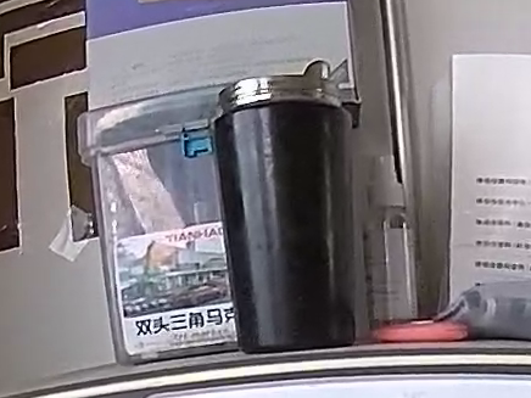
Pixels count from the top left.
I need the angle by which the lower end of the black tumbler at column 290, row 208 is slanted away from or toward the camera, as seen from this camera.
Toward the camera by 7 degrees.
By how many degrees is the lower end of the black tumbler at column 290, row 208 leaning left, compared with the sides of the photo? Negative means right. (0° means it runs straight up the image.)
-4
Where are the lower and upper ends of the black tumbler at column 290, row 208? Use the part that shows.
column 299, row 350 and column 282, row 68
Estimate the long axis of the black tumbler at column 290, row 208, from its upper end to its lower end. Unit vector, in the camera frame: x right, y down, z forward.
(0.07, 0.99, -0.14)
